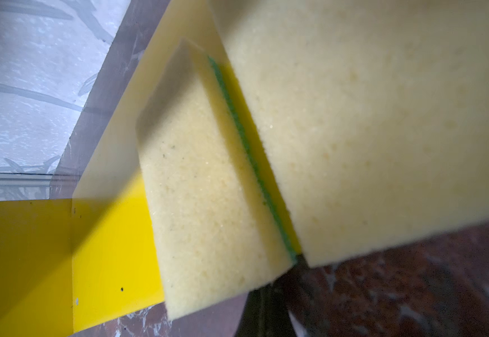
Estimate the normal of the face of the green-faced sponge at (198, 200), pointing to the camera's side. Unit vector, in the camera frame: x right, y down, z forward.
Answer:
x=-0.65, y=-0.08, z=-0.76
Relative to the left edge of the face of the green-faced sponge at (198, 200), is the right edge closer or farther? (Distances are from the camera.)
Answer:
closer
